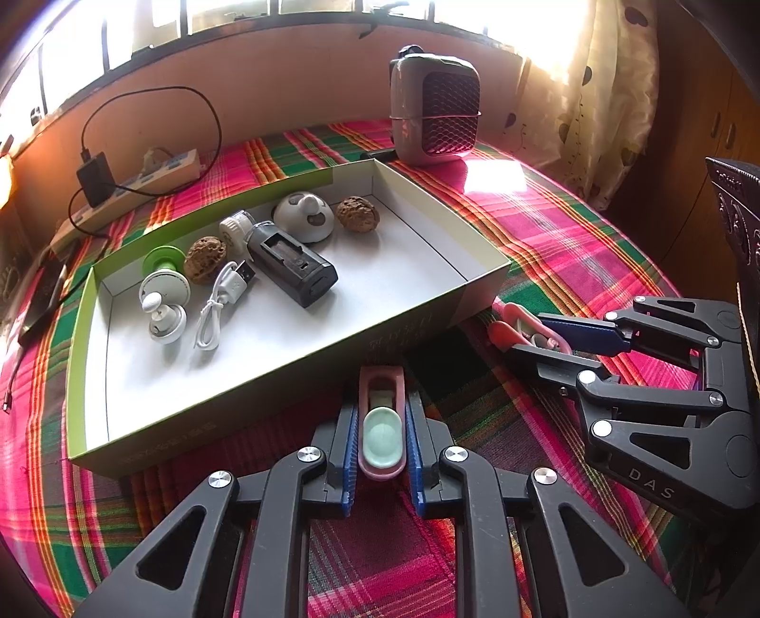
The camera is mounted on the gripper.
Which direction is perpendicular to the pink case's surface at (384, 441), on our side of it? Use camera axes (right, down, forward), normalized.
x=0.06, y=-0.52, z=-0.85

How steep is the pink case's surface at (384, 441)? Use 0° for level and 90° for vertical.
8°

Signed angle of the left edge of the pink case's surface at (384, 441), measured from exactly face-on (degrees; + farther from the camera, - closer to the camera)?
-4

